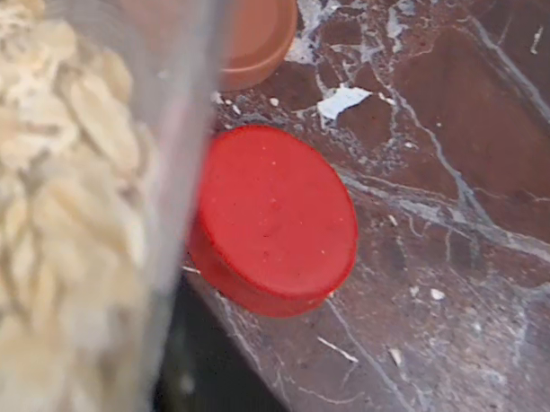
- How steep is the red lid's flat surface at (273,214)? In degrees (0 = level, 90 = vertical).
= 2°
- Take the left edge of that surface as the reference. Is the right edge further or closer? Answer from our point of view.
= Further
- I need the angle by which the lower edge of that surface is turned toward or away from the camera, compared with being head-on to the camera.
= 8° toward the camera
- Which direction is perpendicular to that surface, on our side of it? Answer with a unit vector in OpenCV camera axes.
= x=0.29, y=-0.15, z=-0.95
